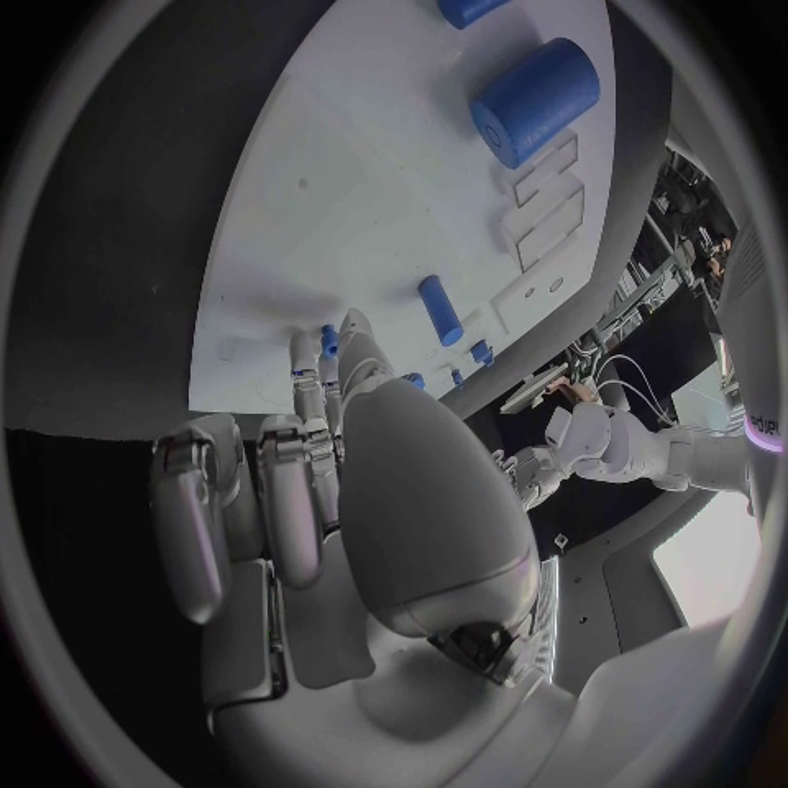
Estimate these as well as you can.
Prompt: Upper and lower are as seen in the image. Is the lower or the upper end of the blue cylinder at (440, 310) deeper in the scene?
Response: Upper.

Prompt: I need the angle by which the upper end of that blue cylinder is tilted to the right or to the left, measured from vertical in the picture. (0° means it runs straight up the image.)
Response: Left by 25°.

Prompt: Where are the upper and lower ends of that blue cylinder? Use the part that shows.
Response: (425, 279) and (454, 342)

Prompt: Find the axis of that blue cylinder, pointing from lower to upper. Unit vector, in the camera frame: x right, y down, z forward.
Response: x=-0.31, y=-0.87, z=0.37

